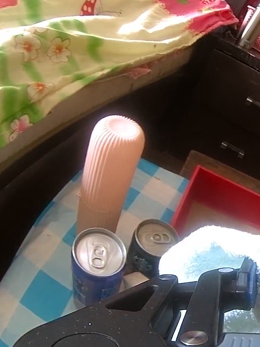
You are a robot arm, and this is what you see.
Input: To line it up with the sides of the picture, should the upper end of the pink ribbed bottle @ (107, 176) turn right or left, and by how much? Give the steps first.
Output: Ends: upper (126, 117); lower (94, 237)
Result: turn it 15° left
